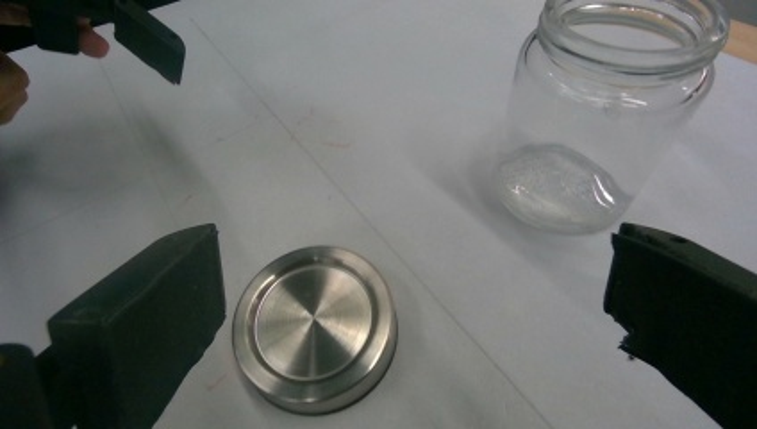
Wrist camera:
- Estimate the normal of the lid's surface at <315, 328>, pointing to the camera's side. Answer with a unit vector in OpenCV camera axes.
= (-0.09, -0.60, -0.79)
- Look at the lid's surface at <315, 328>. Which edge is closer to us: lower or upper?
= lower
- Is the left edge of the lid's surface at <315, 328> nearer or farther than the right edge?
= farther
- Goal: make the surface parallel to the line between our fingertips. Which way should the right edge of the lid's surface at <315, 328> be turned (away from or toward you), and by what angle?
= turn it 5 deg away from me
